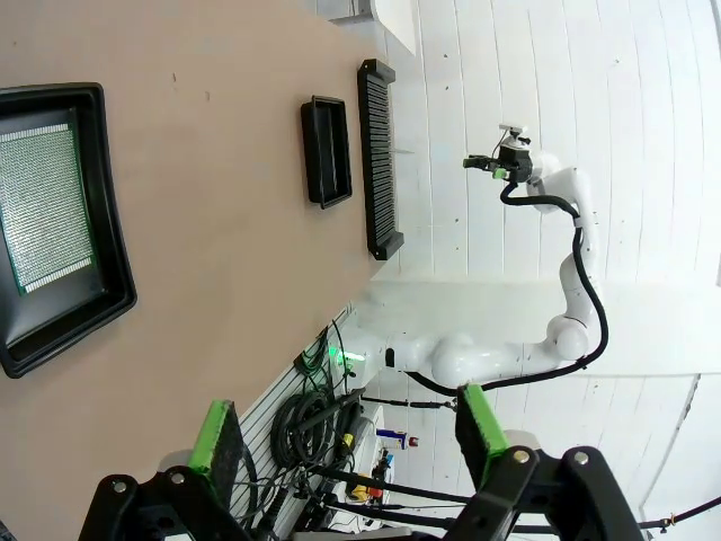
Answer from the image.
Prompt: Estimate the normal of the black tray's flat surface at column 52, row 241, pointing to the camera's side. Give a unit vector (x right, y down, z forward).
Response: x=0.94, y=0.03, z=-0.34

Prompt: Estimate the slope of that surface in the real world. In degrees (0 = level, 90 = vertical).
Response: 0°.

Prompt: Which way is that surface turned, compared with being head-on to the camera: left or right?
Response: Right.

